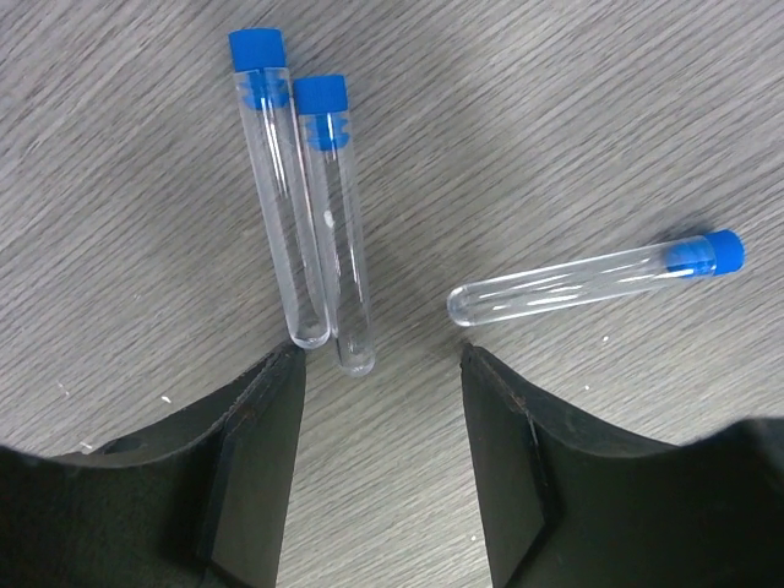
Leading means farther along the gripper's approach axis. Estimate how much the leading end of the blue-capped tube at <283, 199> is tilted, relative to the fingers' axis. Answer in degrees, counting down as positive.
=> -65
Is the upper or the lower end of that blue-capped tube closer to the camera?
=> Upper.
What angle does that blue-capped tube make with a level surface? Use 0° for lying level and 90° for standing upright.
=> 3 degrees.
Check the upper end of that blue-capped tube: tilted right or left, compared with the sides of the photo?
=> Left.
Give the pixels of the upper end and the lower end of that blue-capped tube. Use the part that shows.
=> <250, 29> and <312, 348>
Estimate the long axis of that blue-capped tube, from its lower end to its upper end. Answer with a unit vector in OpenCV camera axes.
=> (-0.10, -0.90, -0.42)
